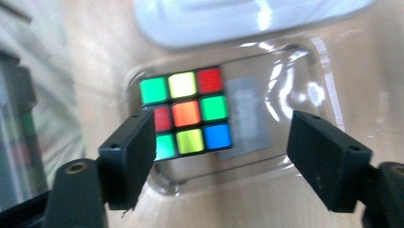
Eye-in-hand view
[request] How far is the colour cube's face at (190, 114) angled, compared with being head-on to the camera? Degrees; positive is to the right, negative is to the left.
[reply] 0
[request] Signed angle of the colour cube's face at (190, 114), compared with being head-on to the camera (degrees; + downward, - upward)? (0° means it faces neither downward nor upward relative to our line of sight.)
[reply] 1
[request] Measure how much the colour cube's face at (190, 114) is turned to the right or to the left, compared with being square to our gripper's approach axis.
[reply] To the right by 3°
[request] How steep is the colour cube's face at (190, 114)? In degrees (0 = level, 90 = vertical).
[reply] 1°
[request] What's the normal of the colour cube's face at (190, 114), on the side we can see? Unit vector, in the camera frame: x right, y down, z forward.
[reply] (0.05, 0.01, -1.00)
